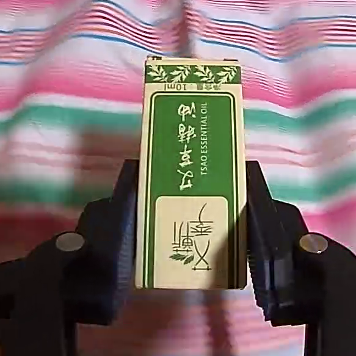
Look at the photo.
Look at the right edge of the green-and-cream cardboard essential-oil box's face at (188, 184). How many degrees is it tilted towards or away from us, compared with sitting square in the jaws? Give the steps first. Normal (right, down, forward): (0.03, -0.24, -0.97)
Line between the fingertips: (1.00, 0.01, -0.01)
Result: 2 deg away from us
